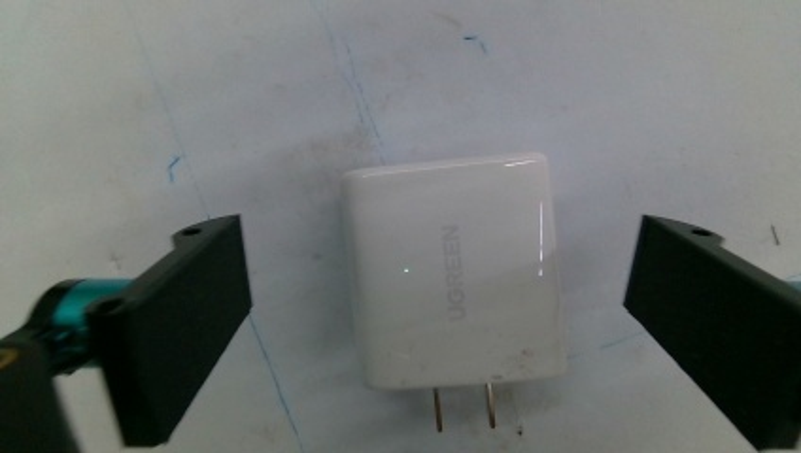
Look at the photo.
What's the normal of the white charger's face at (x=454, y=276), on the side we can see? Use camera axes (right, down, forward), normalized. [-0.04, 0.06, -1.00]
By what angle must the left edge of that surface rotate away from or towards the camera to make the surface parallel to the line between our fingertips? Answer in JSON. {"turn": "towards", "degrees": 2}
